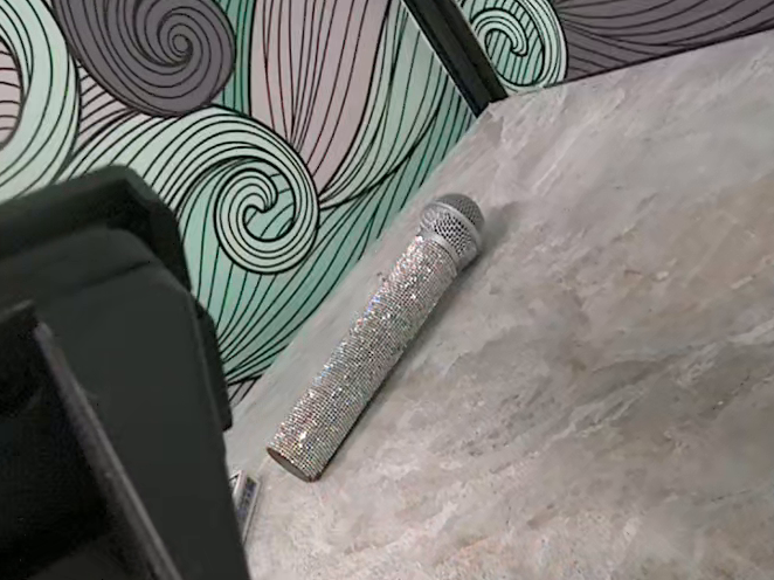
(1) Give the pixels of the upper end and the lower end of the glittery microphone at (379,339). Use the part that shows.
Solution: (474,202) and (288,470)
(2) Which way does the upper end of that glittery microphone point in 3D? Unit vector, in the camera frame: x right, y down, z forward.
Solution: [0.57, -0.74, 0.36]
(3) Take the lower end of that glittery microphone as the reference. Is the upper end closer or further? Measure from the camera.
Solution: further
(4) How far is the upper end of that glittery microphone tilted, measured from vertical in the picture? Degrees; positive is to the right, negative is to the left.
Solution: 35
